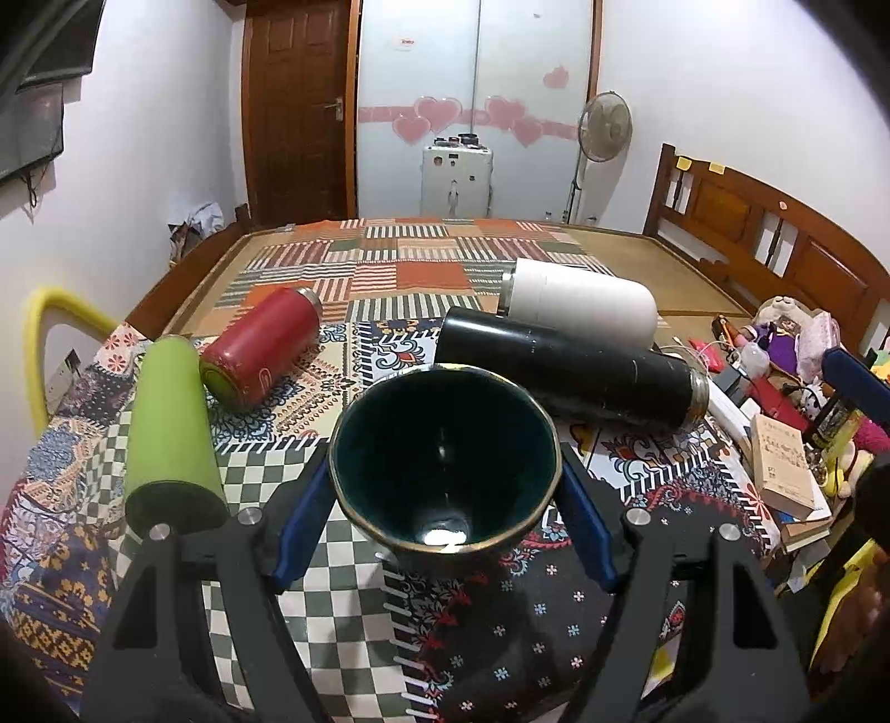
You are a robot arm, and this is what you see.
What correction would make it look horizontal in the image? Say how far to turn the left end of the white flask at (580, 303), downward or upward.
turn it downward by 14°
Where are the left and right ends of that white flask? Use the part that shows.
(501, 285) and (658, 324)
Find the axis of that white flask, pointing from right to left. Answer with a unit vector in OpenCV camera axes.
[-0.96, -0.23, 0.17]
